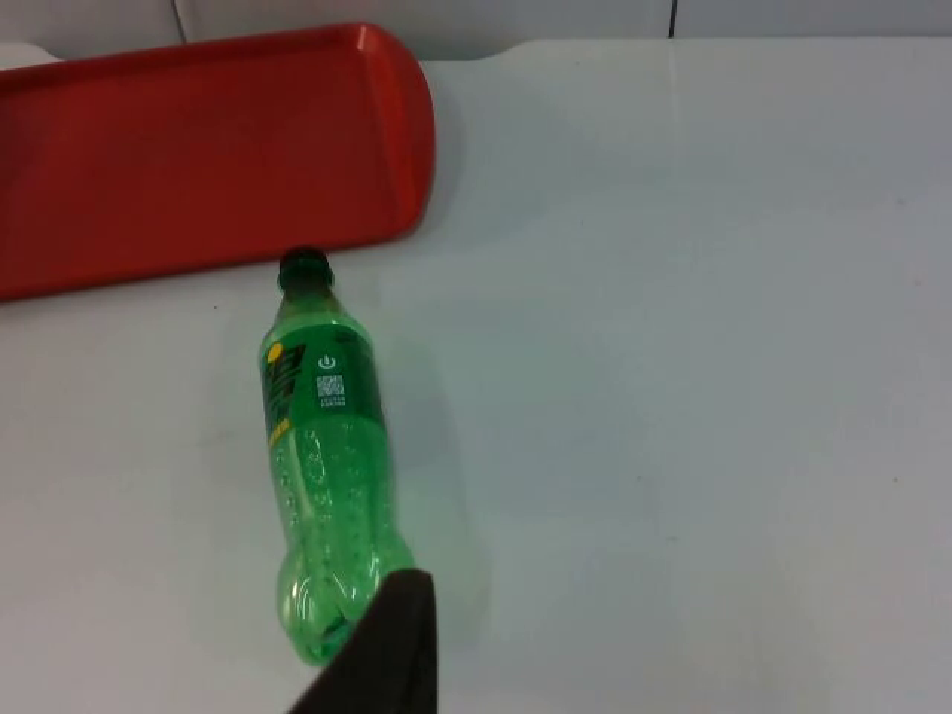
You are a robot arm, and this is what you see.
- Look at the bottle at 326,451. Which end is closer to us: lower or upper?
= the lower end
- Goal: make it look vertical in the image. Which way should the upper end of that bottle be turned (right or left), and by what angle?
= turn it right by 6°
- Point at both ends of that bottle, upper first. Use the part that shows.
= 306,248 and 346,661
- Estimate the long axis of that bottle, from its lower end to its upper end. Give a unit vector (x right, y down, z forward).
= [-0.18, -0.78, 0.60]
